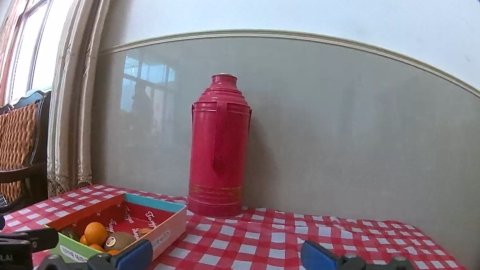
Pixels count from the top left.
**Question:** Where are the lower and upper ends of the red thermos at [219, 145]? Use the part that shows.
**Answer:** [216, 217] and [223, 73]

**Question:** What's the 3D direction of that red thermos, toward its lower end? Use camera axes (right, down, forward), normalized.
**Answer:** (-0.06, 1.00, 0.01)

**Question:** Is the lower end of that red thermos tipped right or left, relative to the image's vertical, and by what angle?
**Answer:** 3 deg left.

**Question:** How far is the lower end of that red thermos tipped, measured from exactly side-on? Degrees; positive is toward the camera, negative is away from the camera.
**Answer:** -3

